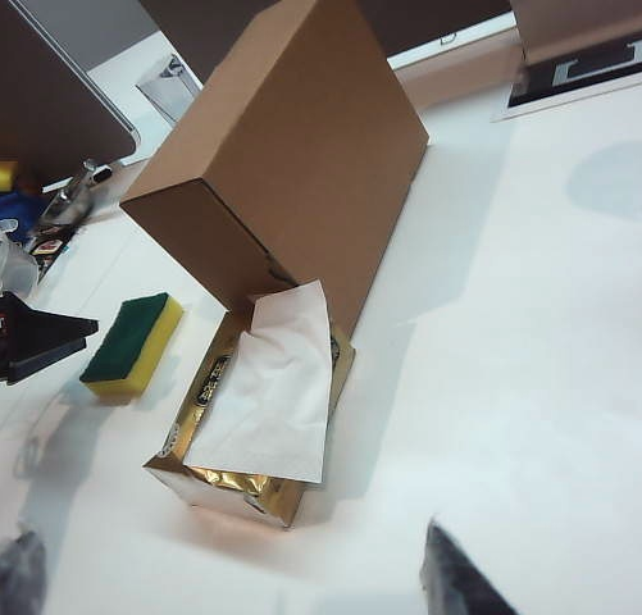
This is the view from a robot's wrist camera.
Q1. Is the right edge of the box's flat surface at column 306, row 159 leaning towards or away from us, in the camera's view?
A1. Away from us

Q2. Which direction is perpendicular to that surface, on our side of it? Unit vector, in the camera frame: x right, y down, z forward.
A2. x=0.77, y=-0.06, z=-0.63

